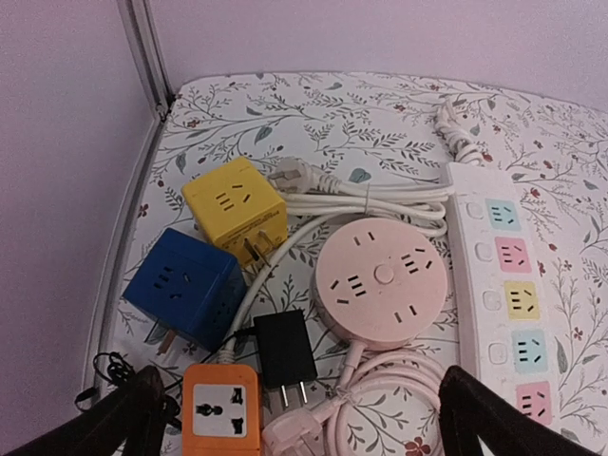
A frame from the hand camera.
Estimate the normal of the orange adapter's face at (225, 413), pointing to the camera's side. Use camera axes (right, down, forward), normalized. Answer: x=0.02, y=-0.54, z=-0.84
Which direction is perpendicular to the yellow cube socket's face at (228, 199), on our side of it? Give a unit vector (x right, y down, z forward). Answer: x=0.02, y=-0.54, z=-0.84
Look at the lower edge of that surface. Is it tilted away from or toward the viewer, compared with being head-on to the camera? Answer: toward
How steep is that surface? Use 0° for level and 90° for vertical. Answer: 0 degrees
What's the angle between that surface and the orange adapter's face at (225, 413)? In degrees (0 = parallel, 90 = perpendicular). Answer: 0 degrees
